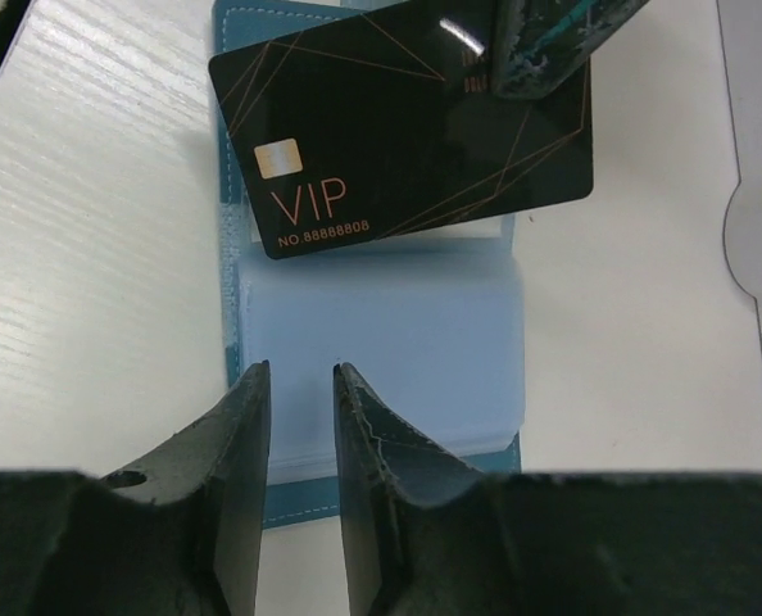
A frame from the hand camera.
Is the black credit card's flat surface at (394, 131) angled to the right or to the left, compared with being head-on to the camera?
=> To the right
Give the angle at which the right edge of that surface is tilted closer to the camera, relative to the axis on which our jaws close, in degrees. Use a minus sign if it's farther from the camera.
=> -1
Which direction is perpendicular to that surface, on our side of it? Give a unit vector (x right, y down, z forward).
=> [0.14, 0.39, -0.91]
